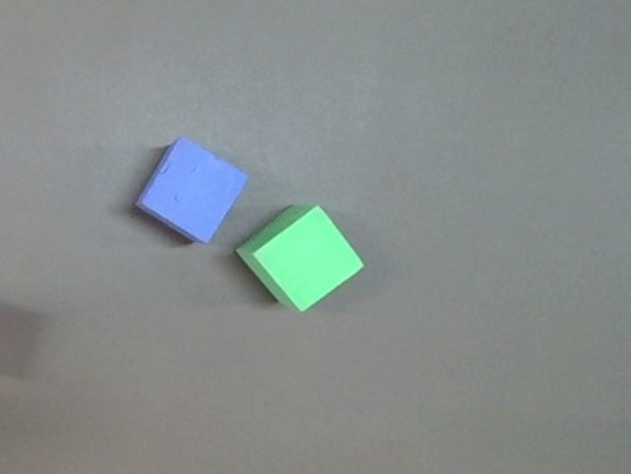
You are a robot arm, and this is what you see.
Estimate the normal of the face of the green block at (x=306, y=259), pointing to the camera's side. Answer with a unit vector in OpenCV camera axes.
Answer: (0.28, 0.04, -0.96)
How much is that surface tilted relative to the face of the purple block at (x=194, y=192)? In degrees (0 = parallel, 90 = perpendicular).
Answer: 1 degree.
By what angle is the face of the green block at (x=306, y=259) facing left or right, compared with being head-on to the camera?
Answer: Right by 16 degrees.
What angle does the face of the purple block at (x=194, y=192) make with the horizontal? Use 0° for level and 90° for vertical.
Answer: 2 degrees.
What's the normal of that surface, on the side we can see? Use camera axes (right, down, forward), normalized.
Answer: (0.28, 0.05, -0.96)
